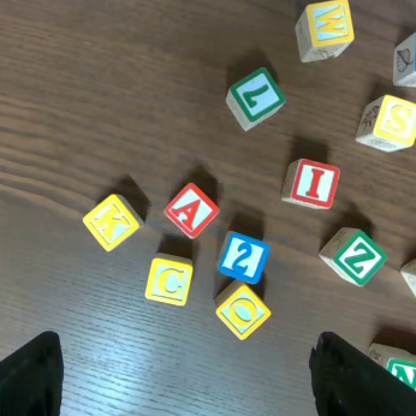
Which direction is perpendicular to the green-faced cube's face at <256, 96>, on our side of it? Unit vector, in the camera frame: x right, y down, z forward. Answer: (0.02, 0.00, -1.00)
